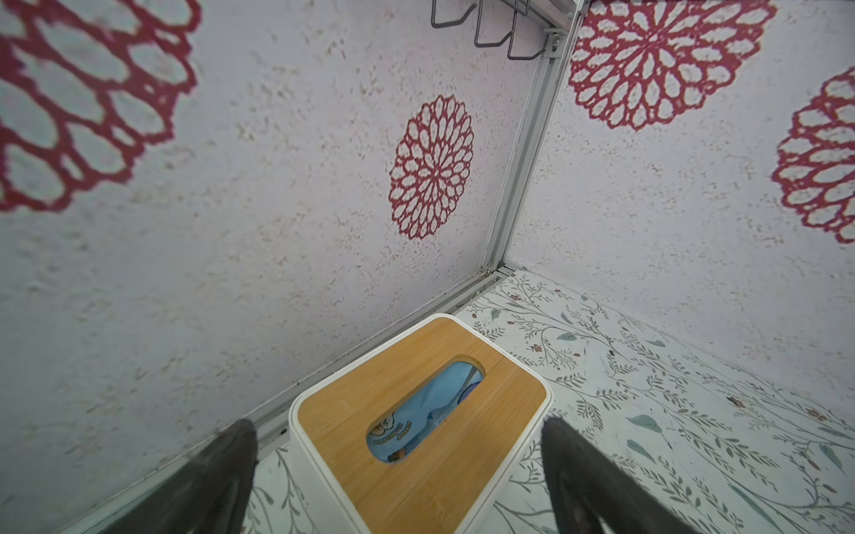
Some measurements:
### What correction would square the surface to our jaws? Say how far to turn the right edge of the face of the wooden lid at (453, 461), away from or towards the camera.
Turn it towards the camera by 8 degrees.

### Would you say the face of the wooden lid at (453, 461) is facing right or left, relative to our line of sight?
Right.

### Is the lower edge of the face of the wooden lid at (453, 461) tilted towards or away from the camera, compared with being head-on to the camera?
Towards.

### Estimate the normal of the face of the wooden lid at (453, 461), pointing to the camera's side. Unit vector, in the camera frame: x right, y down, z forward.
(0.18, -0.87, -0.46)

